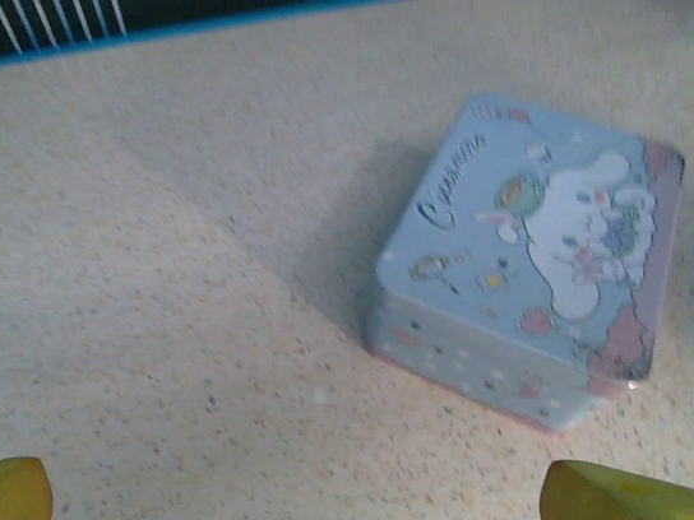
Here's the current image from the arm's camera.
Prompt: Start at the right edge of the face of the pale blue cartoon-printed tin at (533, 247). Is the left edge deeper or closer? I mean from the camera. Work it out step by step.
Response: Normal (right, down, forward): [0.07, -0.60, -0.79]
Result: Closer

